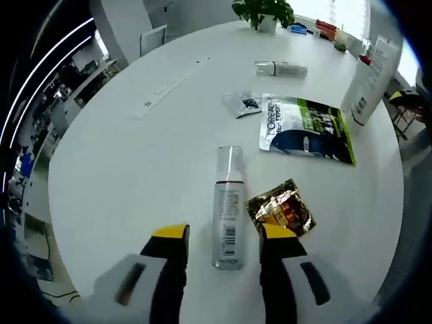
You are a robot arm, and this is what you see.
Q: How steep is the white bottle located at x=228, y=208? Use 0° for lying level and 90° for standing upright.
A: 1 deg
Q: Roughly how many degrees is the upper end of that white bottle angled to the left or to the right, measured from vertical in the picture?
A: right by 2 deg
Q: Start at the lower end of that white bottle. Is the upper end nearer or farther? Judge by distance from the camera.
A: farther
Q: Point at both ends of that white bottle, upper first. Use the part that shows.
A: x=229, y=146 and x=226, y=269
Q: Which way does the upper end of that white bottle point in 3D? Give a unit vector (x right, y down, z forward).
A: [0.05, -0.87, 0.49]
